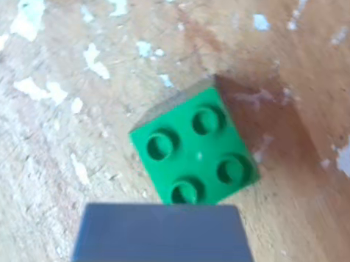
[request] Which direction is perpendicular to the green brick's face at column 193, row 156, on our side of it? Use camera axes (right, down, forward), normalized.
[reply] x=-0.11, y=0.14, z=-0.98
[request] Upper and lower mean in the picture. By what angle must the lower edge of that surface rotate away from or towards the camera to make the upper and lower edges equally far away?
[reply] Turn it towards the camera by 11°
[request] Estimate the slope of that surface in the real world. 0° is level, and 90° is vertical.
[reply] 3°
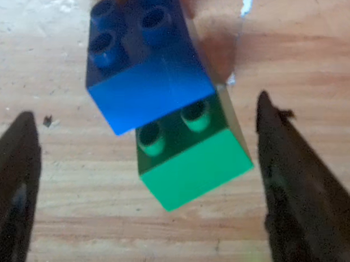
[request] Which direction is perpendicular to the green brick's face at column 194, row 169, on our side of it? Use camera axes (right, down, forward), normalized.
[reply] x=0.14, y=0.74, z=-0.66
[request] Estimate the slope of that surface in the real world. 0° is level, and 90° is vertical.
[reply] 1°
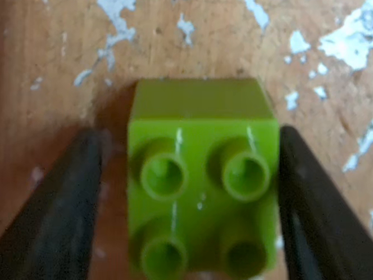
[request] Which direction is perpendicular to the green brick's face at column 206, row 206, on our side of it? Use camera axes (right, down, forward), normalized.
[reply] x=0.03, y=0.52, z=-0.85
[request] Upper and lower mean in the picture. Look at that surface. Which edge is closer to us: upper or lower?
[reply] The upper edge
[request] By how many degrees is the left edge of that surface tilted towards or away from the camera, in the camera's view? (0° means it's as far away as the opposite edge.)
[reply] Towards the camera by 5°
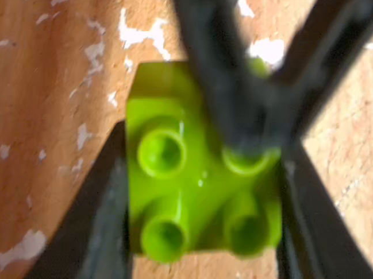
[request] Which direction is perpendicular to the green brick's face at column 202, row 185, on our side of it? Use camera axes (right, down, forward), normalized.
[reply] x=0.00, y=0.43, z=-0.90
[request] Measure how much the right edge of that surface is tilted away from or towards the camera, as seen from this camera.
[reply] Away from the camera by 2°
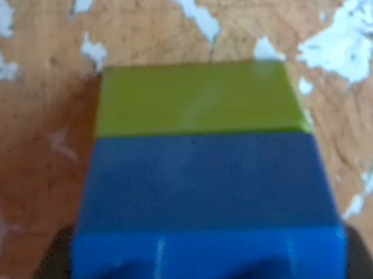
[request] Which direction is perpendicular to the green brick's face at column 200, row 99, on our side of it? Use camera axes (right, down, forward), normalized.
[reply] x=-0.03, y=-0.86, z=-0.51
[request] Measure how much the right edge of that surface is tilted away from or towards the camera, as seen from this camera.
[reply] Towards the camera by 3°
